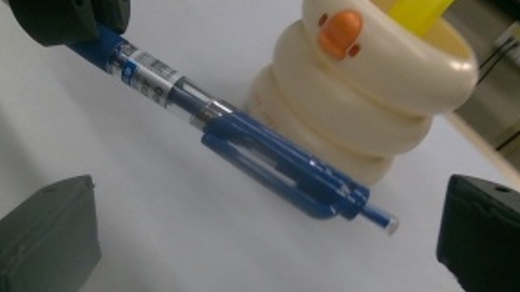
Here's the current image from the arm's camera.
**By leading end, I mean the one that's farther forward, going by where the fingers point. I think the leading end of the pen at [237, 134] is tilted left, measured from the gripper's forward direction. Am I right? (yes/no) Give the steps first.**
Ends: left [78, 29]; right [390, 236]
Axis, right to left (right, down, forward): (-0.83, -0.55, 0.12)
Fingers: (-0.07, -0.26, 0.96)
Result: yes

